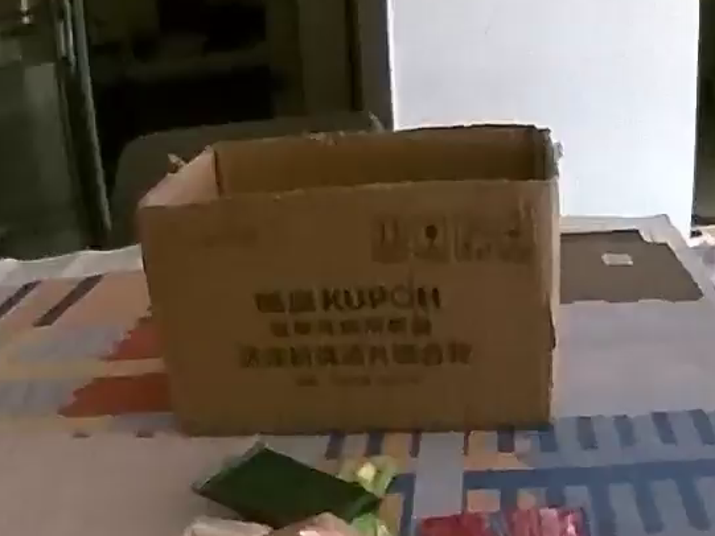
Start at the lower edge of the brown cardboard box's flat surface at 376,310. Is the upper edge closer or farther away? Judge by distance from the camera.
closer
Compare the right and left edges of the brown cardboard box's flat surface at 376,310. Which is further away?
left
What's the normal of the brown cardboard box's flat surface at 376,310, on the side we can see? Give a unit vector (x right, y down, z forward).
(-0.17, 0.38, -0.91)
